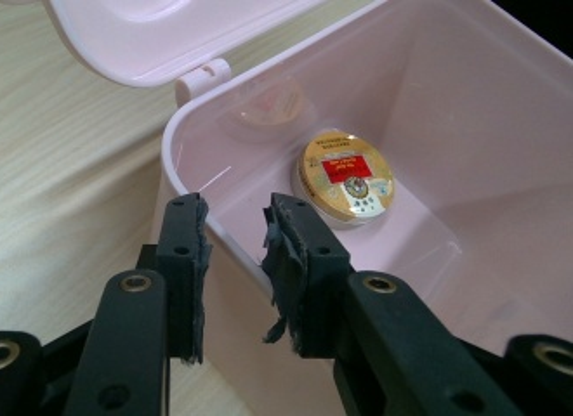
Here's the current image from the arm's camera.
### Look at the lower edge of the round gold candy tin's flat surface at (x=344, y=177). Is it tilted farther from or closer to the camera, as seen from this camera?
Closer

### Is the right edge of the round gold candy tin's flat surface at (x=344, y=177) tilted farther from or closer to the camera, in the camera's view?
Farther

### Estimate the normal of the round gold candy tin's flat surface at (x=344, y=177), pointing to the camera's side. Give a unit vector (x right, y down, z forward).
(0.38, -0.41, -0.83)

